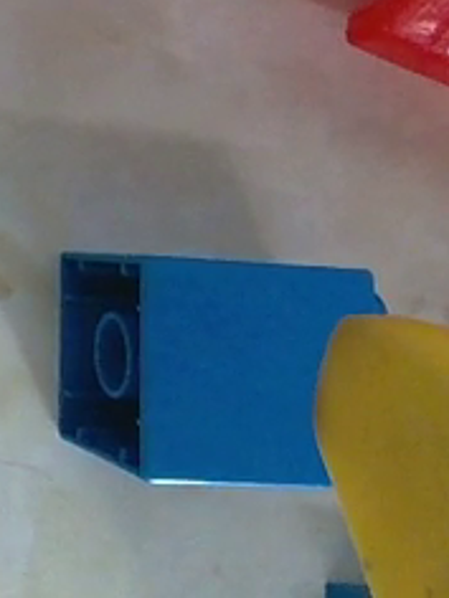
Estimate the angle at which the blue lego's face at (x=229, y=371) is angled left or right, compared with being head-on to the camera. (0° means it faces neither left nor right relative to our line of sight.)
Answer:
30 deg right
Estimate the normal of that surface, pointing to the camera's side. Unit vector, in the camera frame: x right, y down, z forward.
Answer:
(0.50, 0.03, -0.87)
